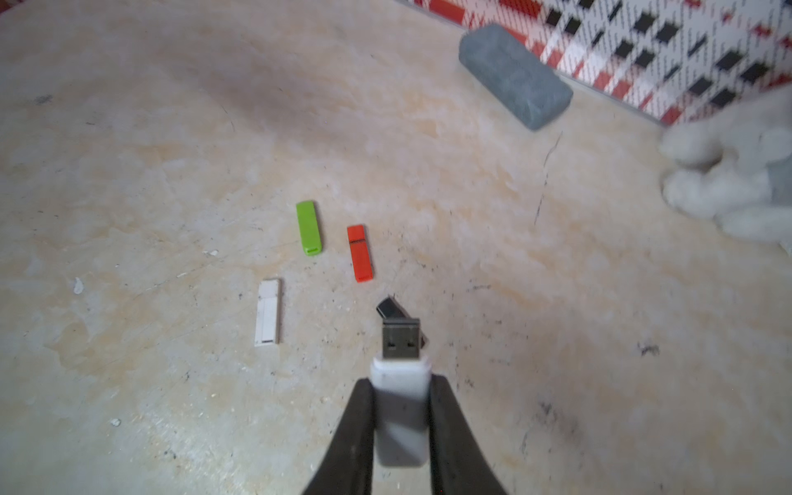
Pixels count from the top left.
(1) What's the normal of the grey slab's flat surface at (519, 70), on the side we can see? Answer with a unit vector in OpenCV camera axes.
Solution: x=-0.01, y=-0.35, z=-0.94
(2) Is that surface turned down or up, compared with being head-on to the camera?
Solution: Up.
